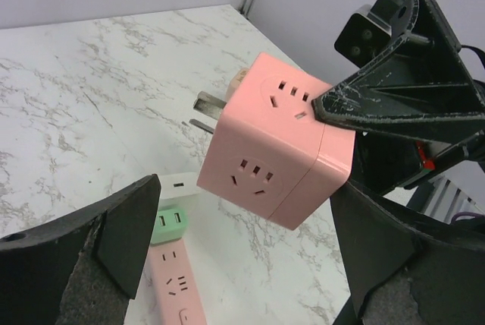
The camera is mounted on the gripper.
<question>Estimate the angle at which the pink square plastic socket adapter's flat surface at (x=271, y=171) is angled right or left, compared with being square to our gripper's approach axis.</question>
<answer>Left by 18°</answer>
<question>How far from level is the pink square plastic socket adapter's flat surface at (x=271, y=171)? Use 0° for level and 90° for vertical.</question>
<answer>89°</answer>
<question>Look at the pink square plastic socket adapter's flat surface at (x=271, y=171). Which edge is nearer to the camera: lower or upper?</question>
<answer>Upper</answer>
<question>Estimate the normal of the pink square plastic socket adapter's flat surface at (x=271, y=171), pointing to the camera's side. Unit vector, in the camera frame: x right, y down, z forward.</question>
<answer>(-0.32, 0.67, -0.67)</answer>
